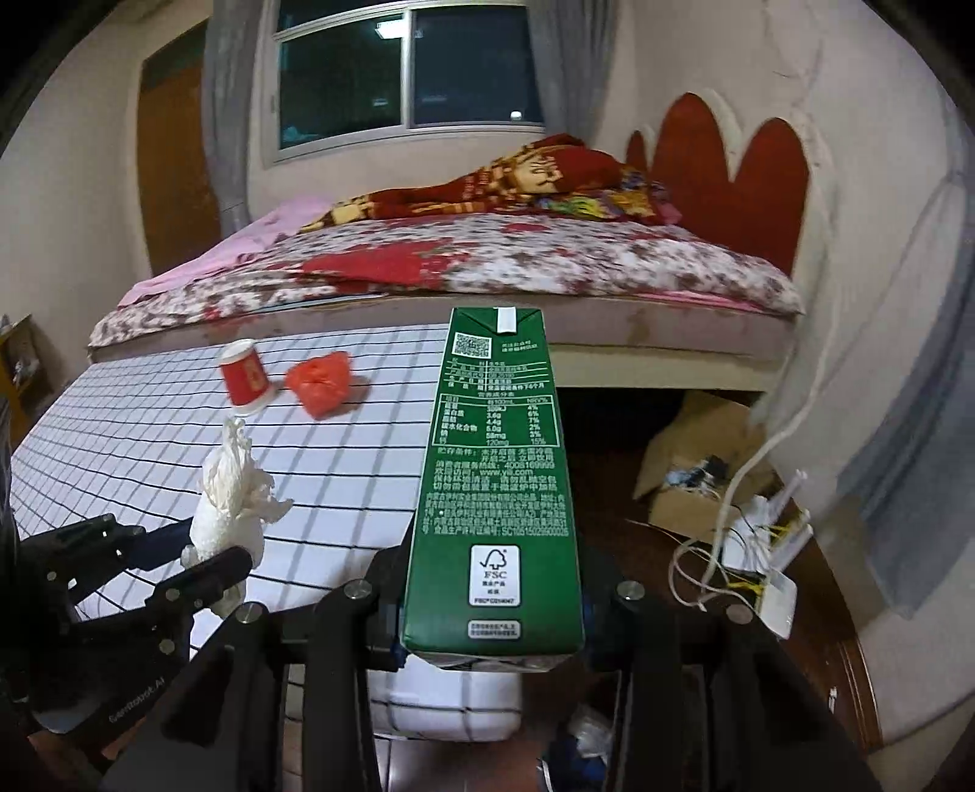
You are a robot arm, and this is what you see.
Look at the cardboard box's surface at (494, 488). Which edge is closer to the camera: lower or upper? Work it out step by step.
Normal (right, down, forward): [0.00, -0.74, -0.67]
Result: The lower edge
